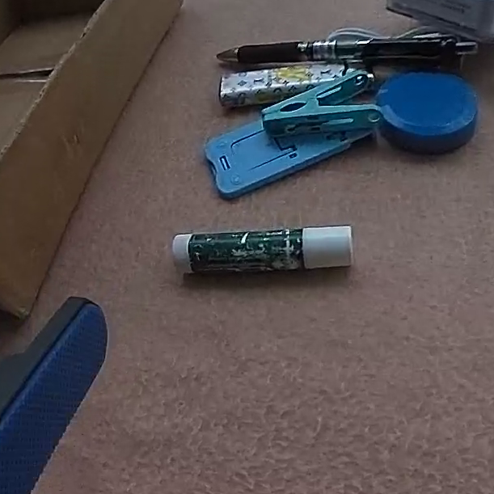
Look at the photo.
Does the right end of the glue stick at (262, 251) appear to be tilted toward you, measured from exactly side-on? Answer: Yep
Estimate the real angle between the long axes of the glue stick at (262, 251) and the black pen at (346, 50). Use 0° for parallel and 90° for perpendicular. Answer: 17°
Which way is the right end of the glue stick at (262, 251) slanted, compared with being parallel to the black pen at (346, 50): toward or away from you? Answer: Away
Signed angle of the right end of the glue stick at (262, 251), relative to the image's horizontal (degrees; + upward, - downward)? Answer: 2
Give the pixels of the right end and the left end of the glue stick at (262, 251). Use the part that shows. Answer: (352, 247) and (172, 253)
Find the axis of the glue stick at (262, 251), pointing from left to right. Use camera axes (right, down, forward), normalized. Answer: x=0.98, y=-0.03, z=-0.21
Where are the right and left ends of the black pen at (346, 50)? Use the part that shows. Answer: (476, 47) and (217, 58)
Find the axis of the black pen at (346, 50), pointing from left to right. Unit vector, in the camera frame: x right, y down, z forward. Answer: x=0.89, y=0.09, z=-0.45
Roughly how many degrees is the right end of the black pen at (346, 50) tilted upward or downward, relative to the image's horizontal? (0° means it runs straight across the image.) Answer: Up by 2°
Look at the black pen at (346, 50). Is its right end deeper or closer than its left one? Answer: Closer
